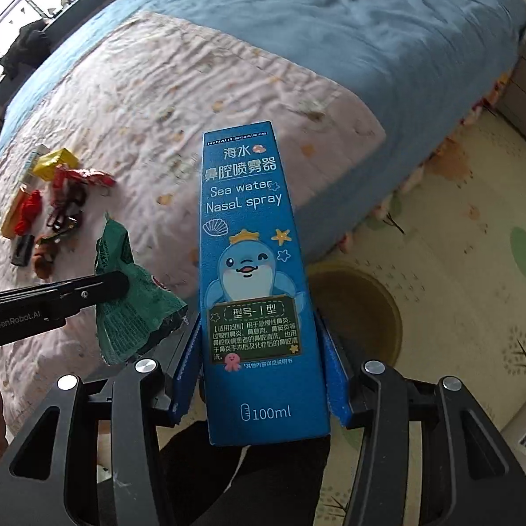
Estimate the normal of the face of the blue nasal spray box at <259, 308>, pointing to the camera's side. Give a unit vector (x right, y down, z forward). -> x=-0.11, y=-0.43, z=-0.89
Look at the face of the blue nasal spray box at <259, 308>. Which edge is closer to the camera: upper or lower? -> lower
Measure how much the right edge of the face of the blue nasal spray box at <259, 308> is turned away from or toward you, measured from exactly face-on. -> toward by 7°
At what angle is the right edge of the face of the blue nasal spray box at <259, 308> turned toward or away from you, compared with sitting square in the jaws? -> toward by 8°
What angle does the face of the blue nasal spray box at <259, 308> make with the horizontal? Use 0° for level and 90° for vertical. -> 17°
